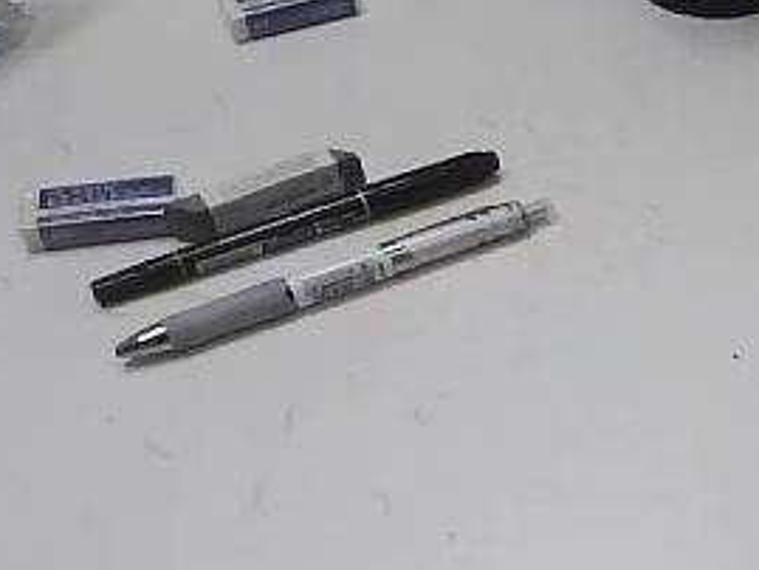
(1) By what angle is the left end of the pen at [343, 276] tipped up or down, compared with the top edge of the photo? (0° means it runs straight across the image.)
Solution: 19° down
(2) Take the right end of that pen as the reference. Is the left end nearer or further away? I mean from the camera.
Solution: nearer
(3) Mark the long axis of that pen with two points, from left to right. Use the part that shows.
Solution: [118, 356] and [550, 204]
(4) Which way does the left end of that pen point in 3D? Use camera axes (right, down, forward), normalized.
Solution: [-0.91, 0.36, -0.18]
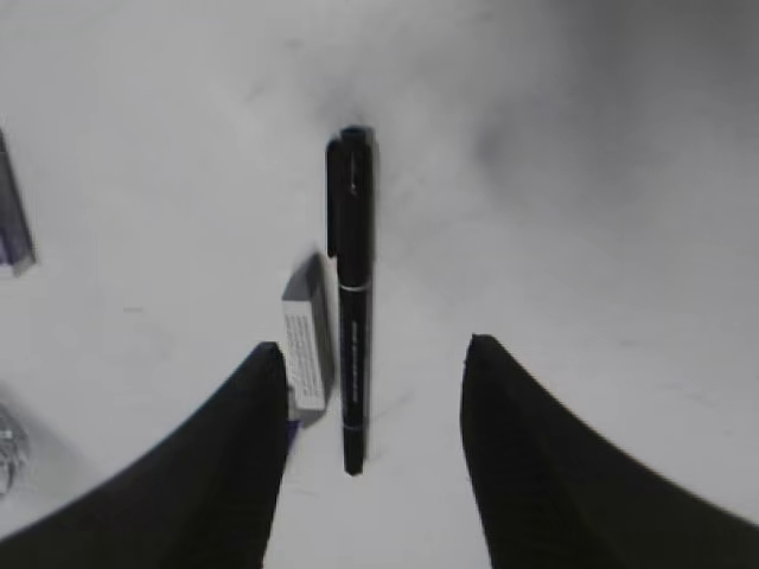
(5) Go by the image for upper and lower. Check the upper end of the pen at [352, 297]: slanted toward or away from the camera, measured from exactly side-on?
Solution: toward the camera
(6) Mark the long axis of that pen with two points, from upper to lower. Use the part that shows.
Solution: [347, 127] and [356, 474]
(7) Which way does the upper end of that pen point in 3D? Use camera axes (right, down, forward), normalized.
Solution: [0.00, -0.85, -0.53]
